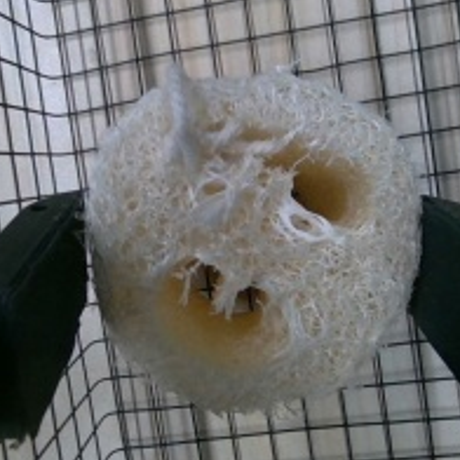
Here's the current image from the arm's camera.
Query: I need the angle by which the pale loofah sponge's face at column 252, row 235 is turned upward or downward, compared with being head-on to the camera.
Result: Down by 14°.
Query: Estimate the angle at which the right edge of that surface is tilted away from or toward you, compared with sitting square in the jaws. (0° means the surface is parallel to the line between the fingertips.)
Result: Away by 1°.
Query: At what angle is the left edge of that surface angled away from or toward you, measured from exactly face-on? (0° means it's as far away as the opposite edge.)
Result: Toward by 8°.
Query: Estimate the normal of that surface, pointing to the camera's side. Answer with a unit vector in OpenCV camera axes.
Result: x=0.09, y=0.23, z=-0.97
